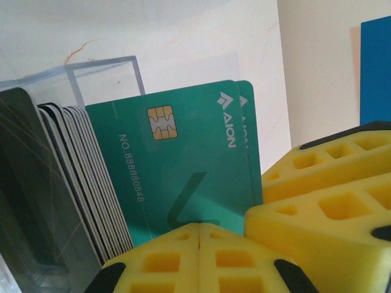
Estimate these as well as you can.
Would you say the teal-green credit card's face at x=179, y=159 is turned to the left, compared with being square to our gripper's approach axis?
yes
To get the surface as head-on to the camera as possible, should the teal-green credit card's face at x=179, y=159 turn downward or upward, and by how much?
turn it up by 24°
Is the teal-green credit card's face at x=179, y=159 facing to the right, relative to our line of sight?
no
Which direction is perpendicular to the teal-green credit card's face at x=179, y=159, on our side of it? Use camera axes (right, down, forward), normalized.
x=-0.20, y=0.34, z=-0.92
